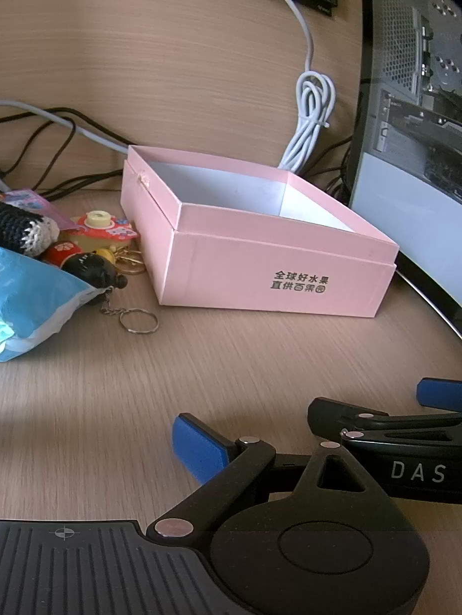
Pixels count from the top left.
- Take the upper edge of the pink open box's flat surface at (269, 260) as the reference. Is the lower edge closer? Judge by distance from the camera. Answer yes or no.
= no
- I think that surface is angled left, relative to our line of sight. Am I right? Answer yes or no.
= no
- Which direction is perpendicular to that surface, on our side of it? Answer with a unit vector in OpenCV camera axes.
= x=0.38, y=0.36, z=-0.85
